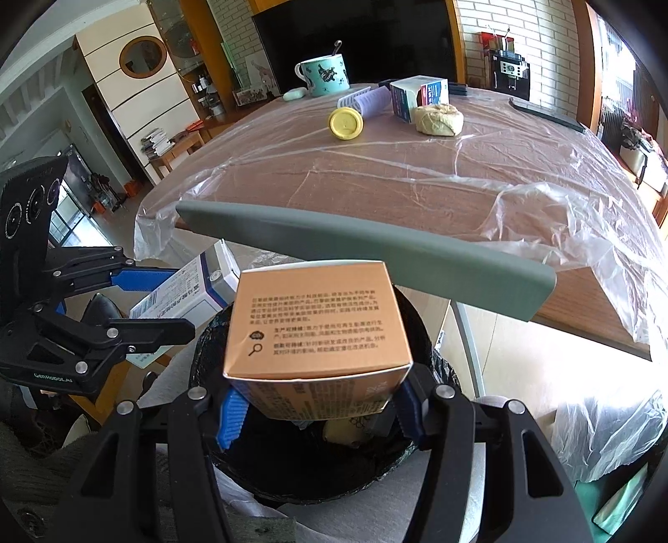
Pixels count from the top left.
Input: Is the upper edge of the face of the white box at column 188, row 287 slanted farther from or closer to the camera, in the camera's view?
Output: Farther from the camera
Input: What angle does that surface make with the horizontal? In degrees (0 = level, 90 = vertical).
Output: 8°
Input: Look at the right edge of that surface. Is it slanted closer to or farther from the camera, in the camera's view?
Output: Closer to the camera
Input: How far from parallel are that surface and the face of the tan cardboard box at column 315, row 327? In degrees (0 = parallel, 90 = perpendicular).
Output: 17°
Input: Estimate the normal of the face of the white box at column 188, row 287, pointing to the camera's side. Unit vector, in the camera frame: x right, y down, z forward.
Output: x=-0.31, y=-0.67, z=-0.68
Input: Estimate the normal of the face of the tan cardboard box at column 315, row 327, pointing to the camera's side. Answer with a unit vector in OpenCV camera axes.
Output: x=-0.02, y=-0.67, z=-0.74
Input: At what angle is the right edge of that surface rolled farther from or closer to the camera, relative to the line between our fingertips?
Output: Closer to the camera by 4°
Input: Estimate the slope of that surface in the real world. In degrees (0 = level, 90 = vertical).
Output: 11°
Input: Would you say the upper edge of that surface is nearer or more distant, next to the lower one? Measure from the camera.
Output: More distant
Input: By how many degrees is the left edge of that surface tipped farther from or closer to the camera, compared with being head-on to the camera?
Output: Farther from the camera by 5°
